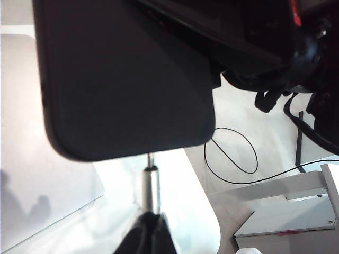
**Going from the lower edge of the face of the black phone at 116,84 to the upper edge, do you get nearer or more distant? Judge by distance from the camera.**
more distant

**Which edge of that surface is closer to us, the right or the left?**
left

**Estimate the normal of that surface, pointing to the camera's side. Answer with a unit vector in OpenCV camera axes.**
[0.64, -0.11, -0.76]

